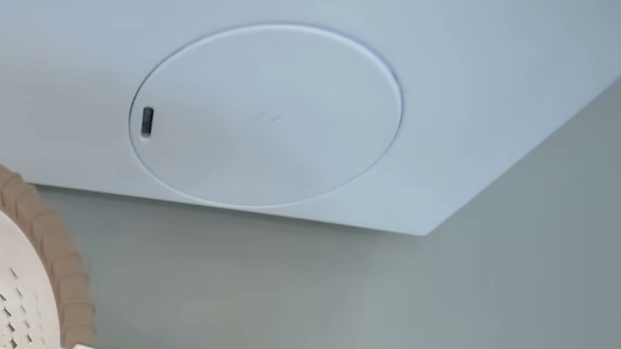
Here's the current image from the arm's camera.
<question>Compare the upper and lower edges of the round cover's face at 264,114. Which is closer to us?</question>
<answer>upper</answer>
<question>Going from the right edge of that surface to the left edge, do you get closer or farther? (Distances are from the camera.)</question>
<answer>farther</answer>
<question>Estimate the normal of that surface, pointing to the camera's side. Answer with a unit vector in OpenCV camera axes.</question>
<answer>[-0.08, 0.84, -0.54]</answer>
